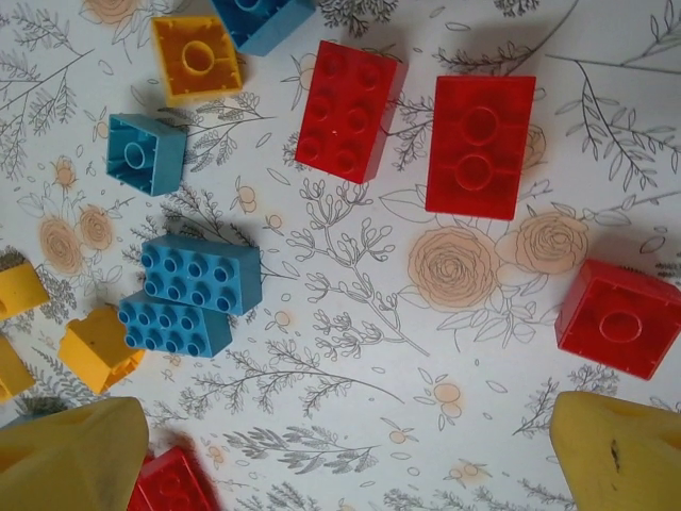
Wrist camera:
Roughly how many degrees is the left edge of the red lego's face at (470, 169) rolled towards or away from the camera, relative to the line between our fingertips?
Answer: 23 degrees away from the camera
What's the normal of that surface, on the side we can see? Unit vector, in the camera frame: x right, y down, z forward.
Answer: (-0.39, 0.31, -0.87)
